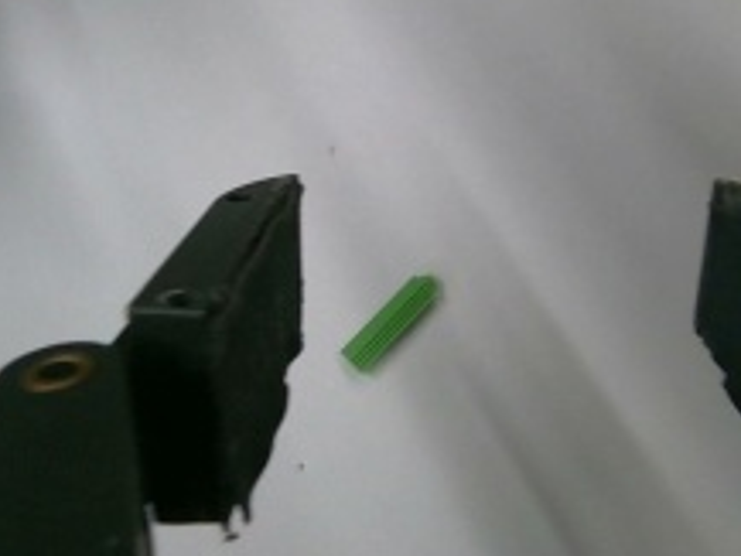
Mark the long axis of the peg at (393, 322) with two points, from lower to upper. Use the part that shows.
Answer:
(350, 367) and (436, 278)
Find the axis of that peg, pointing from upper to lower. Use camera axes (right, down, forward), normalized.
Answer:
(-0.71, 0.70, -0.10)
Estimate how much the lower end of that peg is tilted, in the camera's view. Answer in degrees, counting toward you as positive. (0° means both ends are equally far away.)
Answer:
4
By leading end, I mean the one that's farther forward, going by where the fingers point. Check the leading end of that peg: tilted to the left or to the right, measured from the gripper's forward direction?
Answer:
to the right
